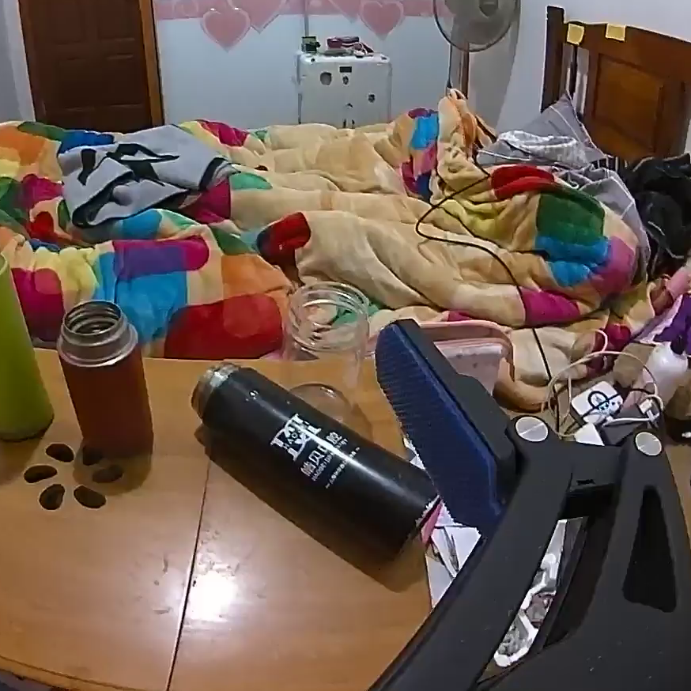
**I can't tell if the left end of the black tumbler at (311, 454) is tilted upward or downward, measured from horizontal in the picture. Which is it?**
Up

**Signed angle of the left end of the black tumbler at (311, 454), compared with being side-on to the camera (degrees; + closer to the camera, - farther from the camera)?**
-21

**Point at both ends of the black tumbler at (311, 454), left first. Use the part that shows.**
(199, 378) and (425, 521)

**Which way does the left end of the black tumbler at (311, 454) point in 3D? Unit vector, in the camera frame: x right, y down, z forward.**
[-0.83, -0.41, 0.39]

